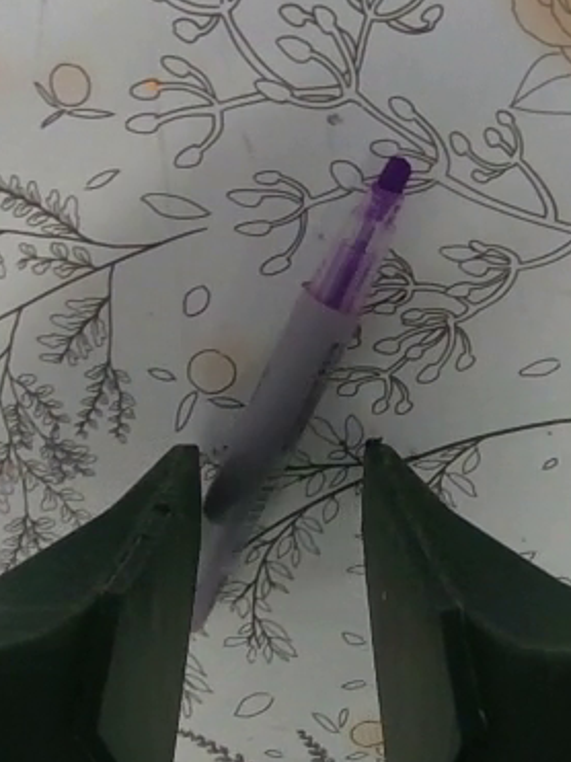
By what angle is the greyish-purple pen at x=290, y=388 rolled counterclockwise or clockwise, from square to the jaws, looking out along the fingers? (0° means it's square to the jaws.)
25° CW
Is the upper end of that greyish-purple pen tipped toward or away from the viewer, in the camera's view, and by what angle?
29° toward
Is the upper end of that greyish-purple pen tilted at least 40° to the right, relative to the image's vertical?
No
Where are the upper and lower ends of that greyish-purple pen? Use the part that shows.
x=399, y=158 and x=179, y=622
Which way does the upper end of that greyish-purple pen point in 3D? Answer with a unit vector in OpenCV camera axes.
x=0.38, y=-0.81, z=-0.44
